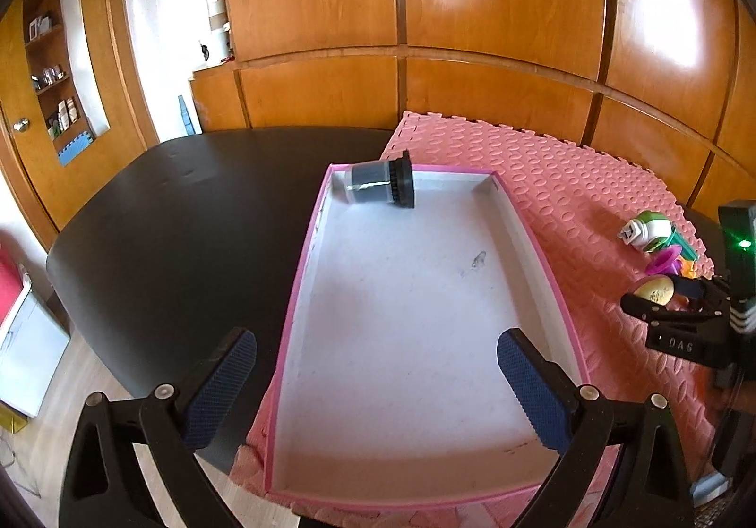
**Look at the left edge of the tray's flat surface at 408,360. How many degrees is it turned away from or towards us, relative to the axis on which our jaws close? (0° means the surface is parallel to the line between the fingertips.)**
away from us by 2°

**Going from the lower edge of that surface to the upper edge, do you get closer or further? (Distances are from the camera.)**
further

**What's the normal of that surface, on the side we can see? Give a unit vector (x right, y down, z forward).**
[-0.01, -0.66, -0.75]

